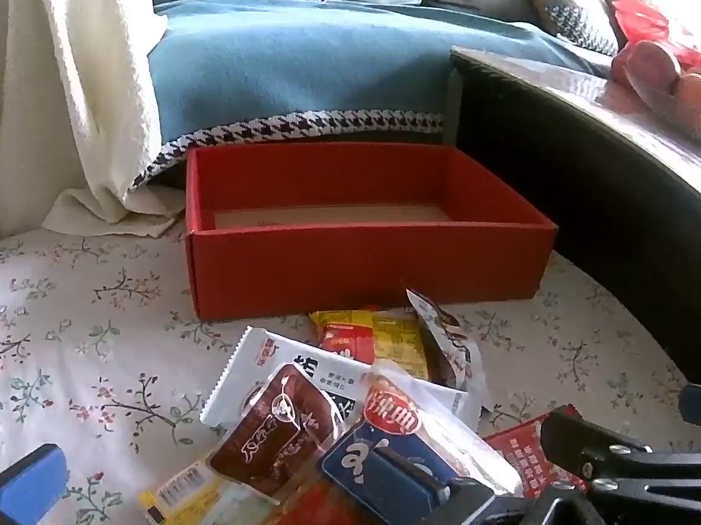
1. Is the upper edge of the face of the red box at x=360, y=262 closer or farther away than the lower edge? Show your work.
Normal (right, down, forward): (0.29, 0.51, -0.81)
Result: closer
